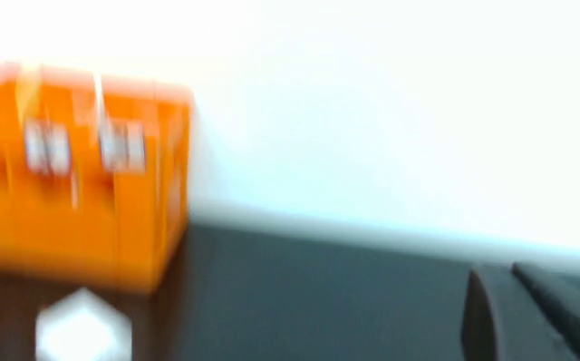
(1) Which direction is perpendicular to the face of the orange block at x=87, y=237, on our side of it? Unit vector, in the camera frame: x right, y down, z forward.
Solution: [-0.06, 0.45, -0.89]
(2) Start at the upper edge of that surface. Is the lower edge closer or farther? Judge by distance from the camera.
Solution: farther
